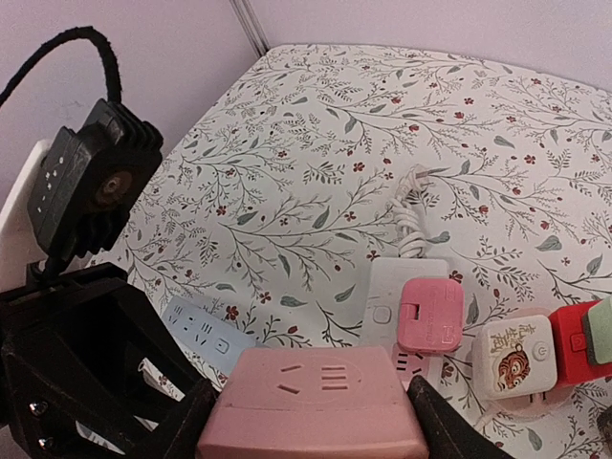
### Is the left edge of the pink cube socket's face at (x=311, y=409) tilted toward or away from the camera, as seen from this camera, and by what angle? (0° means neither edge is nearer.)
away by 2°

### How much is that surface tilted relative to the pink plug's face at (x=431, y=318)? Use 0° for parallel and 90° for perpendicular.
53°

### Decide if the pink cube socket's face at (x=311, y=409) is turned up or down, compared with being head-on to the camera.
up

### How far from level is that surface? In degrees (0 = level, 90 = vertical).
54°

